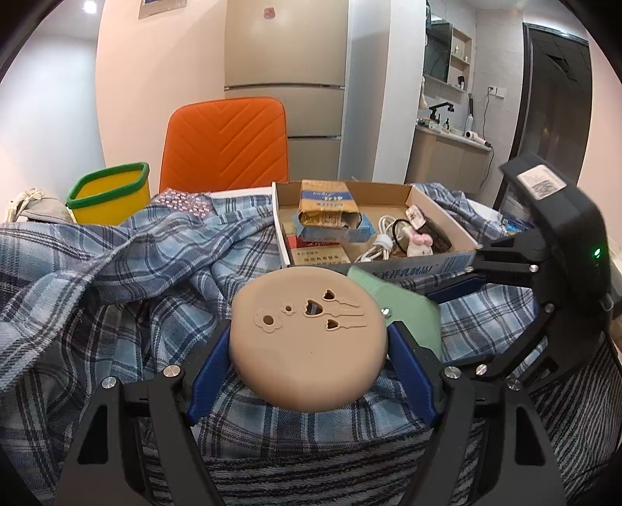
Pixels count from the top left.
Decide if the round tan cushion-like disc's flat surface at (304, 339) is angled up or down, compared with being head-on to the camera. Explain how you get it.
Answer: Normal (right, down, forward): [0.10, -0.74, -0.66]
Result: up
